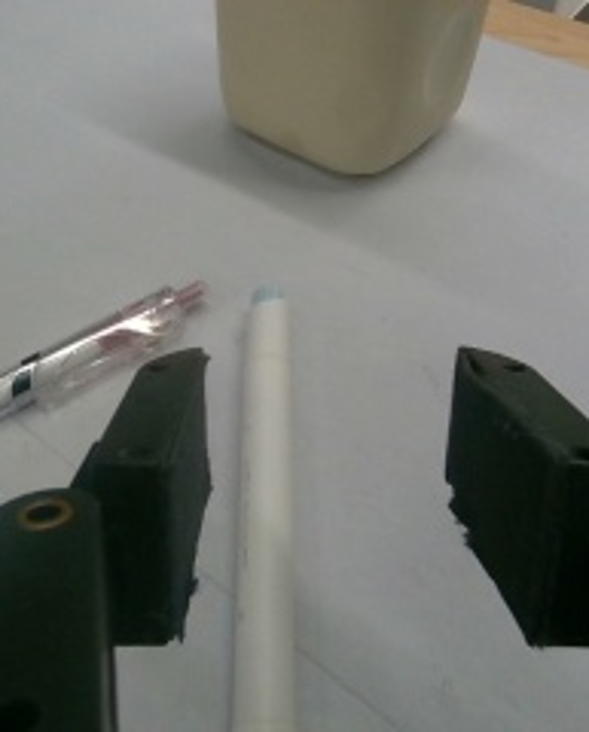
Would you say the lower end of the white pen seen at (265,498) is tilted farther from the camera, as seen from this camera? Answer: no
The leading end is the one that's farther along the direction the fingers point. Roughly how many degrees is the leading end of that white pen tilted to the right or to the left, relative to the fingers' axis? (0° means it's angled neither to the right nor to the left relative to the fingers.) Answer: 1° to the right
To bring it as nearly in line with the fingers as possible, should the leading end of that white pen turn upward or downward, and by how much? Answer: turn it 36° downward
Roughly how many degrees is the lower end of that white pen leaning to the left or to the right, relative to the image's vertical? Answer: 1° to the left
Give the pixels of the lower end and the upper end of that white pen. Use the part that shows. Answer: (261,730) and (269,291)
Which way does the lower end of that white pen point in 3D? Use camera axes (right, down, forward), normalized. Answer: [0.01, 0.81, -0.59]
